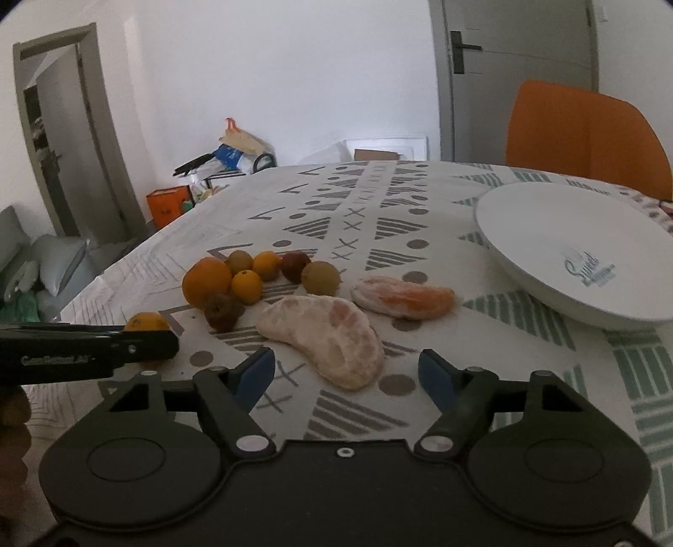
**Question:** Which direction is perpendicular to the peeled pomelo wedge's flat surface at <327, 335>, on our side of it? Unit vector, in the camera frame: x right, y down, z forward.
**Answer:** (-0.35, -0.61, -0.71)

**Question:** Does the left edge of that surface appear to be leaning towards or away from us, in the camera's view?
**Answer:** away

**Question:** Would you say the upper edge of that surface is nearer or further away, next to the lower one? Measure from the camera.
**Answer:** further away

